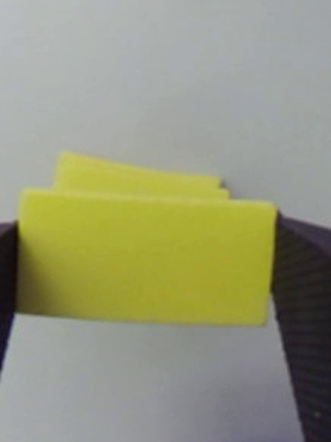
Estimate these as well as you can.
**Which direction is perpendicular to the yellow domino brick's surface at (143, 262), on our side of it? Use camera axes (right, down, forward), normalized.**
(0.04, 0.13, -0.99)

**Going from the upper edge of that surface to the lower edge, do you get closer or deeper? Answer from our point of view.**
deeper

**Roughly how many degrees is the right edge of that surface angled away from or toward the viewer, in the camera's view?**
0 degrees

